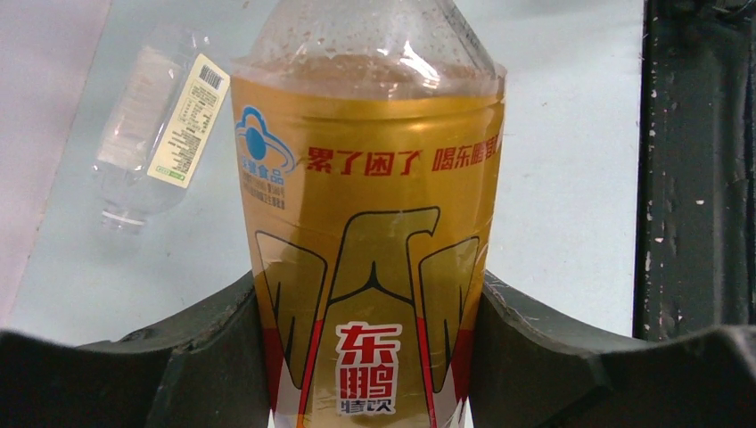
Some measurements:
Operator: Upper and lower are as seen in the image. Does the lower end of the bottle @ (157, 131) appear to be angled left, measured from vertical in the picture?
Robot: Yes
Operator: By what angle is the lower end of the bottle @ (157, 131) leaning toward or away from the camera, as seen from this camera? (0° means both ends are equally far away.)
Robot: Toward the camera by 2 deg
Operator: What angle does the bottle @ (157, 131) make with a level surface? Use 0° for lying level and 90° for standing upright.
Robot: 5 deg
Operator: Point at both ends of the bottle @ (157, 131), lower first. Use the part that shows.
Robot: (120, 233) and (194, 29)
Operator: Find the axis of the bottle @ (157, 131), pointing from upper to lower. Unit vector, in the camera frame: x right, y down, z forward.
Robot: x=-0.33, y=0.94, z=-0.02
